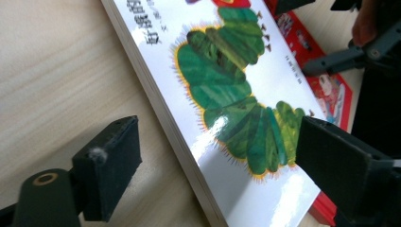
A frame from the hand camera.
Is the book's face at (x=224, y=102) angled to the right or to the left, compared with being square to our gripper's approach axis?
right

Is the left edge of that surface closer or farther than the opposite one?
closer

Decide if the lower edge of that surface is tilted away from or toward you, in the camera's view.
toward

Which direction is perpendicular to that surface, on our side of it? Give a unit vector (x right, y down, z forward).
(0.48, -0.28, -0.83)

